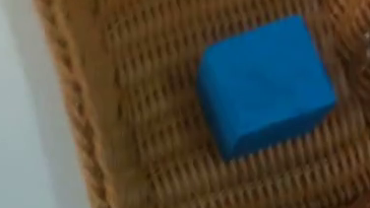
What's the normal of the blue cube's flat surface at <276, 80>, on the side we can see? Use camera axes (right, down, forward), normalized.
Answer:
x=0.06, y=-0.38, z=-0.92
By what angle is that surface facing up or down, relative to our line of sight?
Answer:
24° up
